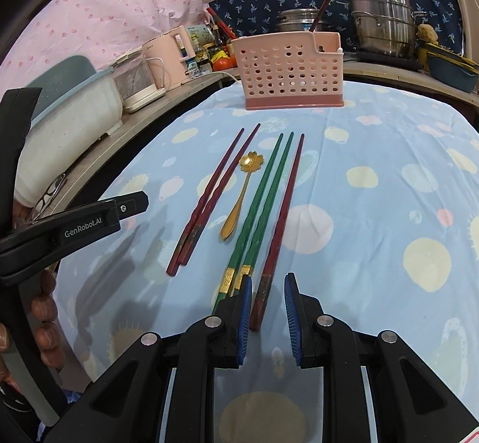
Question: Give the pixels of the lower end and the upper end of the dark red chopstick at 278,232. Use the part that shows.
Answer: 252,330 and 303,134

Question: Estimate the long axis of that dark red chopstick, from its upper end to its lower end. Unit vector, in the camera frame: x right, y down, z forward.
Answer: [-0.31, 0.77, -0.56]

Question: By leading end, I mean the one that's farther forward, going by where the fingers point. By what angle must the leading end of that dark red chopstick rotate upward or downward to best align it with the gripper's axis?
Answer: Turn it down by 39 deg.

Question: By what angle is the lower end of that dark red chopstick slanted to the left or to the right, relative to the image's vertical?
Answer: Left by 14 deg.

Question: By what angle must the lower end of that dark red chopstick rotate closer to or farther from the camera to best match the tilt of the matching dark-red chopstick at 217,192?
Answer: 0 deg.

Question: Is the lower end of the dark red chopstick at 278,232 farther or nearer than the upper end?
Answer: Nearer.

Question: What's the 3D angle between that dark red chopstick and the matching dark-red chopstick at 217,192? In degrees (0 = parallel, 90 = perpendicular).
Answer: 1 deg.

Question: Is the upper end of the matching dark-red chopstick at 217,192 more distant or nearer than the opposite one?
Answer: More distant.

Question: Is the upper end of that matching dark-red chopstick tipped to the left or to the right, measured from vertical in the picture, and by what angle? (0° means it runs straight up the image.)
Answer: Right by 29 deg.

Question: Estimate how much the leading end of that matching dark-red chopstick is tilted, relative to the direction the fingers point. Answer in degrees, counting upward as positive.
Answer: 40

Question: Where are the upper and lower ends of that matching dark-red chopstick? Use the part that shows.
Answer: 260,123 and 180,264

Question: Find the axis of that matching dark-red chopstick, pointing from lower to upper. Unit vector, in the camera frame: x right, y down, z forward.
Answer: [0.32, -0.77, 0.55]

